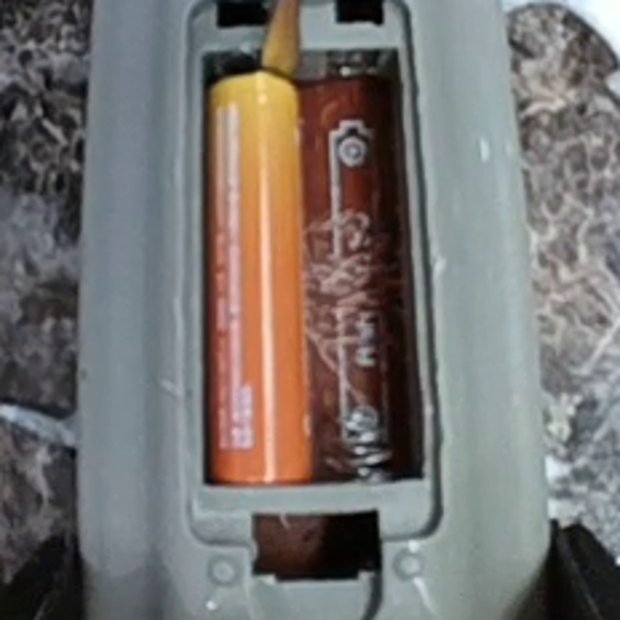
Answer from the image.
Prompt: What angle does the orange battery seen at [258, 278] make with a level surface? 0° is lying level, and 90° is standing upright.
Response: 1 degree

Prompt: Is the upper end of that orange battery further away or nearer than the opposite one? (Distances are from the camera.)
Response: Further away

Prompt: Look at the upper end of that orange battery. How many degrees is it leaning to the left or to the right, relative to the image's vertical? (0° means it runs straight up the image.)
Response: 1 degree to the left

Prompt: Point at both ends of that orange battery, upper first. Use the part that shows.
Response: [254, 73] and [264, 483]

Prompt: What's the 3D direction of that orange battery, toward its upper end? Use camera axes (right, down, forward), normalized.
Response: x=-0.04, y=-0.99, z=0.11

